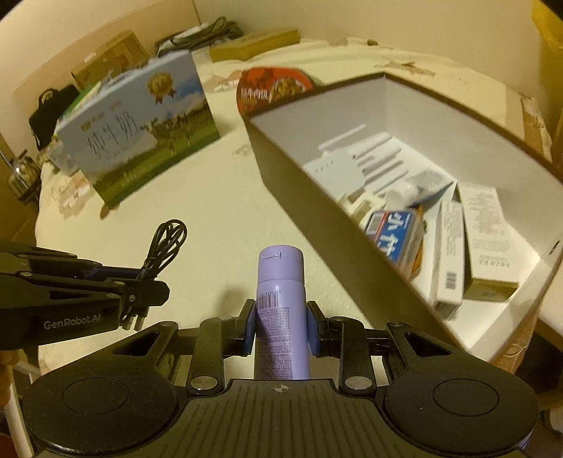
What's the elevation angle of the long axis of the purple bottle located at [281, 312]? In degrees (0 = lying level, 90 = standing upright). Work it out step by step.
Ends: lower [281, 379]; upper [282, 245]
Axis, upper to lower (right, down, forward): [0.00, 0.84, -0.55]
Up: [-0.19, -0.62, -0.76]
Result: 6 deg.
